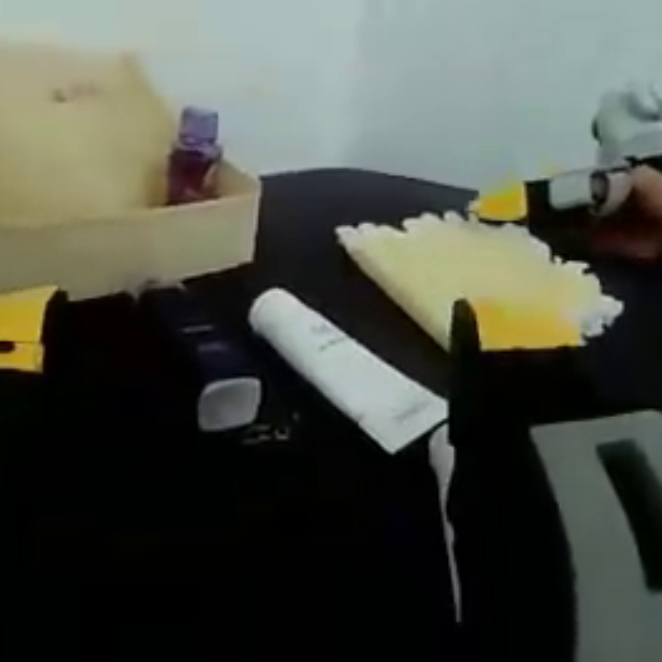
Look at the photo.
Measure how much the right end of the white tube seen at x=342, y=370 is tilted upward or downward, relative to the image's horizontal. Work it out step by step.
Ends: right x=430, y=437; left x=258, y=298
Result: down by 39°

